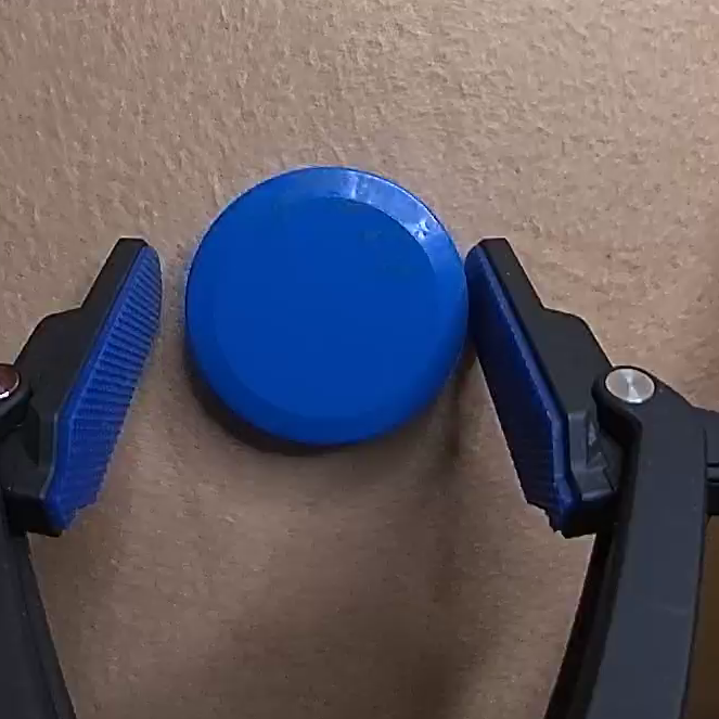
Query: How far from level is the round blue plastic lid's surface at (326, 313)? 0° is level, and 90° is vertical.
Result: 4°
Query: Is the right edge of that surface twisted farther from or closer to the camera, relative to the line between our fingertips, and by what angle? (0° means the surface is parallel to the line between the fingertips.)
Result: 3° closer
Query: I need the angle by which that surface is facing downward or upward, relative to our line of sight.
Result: 9° down
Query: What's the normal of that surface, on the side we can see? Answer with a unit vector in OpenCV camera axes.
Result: [0.02, 0.23, -0.97]
